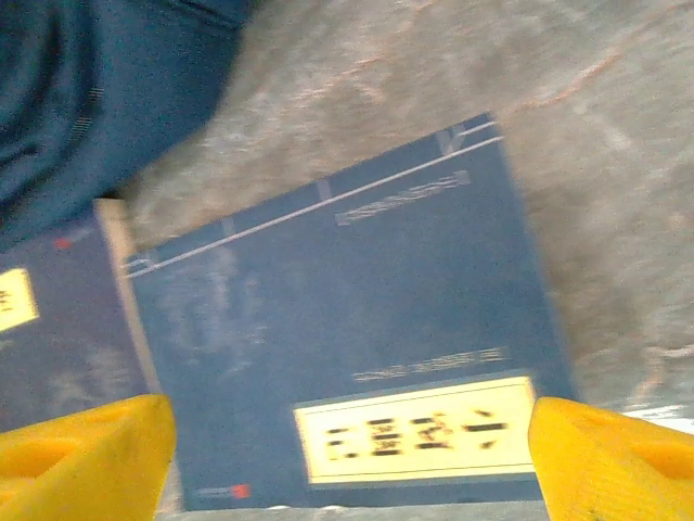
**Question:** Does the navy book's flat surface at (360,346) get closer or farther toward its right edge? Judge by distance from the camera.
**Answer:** Closer.

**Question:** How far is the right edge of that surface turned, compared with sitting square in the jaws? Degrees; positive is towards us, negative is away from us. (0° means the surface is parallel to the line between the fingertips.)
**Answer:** 24

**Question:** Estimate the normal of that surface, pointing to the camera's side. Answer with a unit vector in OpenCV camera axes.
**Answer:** x=-0.41, y=0.05, z=-0.91

